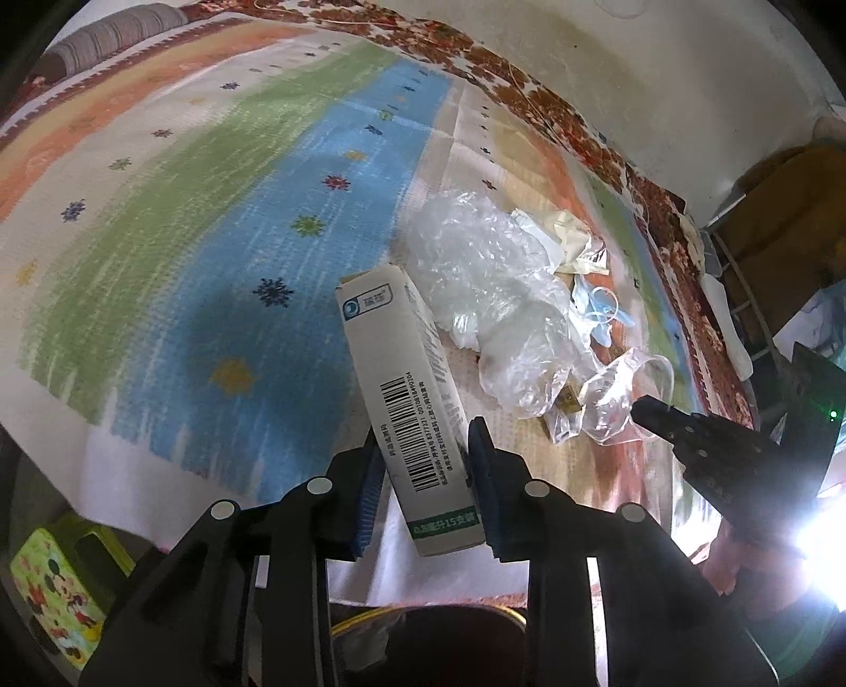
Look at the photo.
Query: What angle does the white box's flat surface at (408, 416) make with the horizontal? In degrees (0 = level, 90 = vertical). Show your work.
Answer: Normal (right, down, forward): x=-0.06, y=-0.22, z=-0.97
Up: x=0.45, y=-0.42, z=-0.79
Result: 33 degrees.
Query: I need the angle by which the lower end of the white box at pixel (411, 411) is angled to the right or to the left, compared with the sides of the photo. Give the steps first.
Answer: Ends: lower (457, 553); upper (370, 266)
Result: 17 degrees right.
